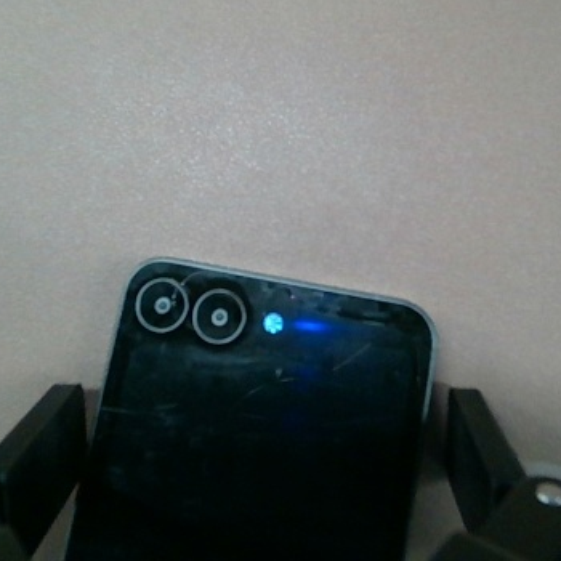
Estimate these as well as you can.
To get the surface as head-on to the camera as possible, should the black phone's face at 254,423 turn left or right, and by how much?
Turn it right by 9°
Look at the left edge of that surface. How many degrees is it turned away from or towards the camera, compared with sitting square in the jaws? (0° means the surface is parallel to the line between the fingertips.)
Away from the camera by 4°
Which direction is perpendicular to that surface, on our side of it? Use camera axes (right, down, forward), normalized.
[-0.11, -0.01, -0.99]
